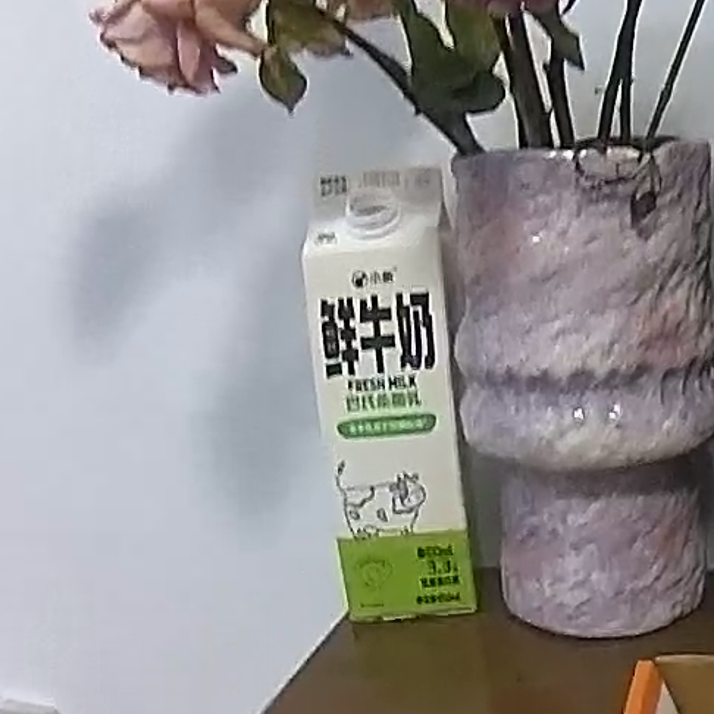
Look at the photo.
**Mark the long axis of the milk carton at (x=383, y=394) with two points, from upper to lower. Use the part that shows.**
(x=367, y=169) and (x=410, y=618)

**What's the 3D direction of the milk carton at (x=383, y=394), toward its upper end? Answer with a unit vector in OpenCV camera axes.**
[-0.10, -0.98, -0.16]

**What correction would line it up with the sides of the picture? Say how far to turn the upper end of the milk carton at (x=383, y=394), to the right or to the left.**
Turn it 5° right

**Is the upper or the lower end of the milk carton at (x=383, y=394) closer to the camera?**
Upper

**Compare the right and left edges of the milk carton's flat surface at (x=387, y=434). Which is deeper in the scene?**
Left

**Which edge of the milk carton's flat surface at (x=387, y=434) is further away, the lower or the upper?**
Lower

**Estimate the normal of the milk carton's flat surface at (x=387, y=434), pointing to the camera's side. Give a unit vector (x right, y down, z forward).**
[-0.18, 0.19, -0.97]

